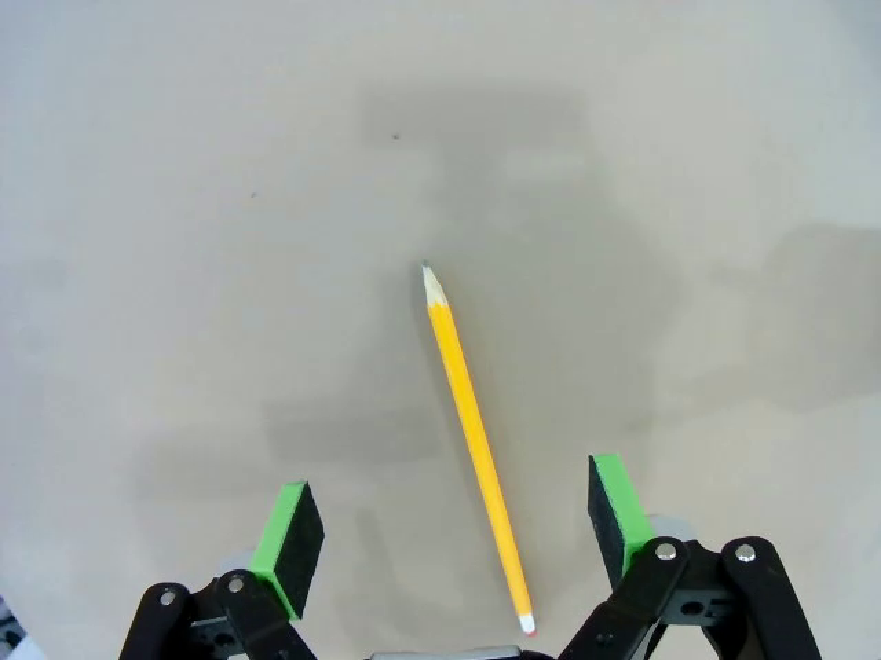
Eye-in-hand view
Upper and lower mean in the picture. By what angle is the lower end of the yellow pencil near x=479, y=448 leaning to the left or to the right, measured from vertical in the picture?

right by 16°

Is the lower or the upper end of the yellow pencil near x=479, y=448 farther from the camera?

lower

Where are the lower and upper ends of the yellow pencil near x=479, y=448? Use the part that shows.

x=532, y=634 and x=425, y=262

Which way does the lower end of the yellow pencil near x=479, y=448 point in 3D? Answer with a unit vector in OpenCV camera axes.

(0.27, 0.93, 0.24)

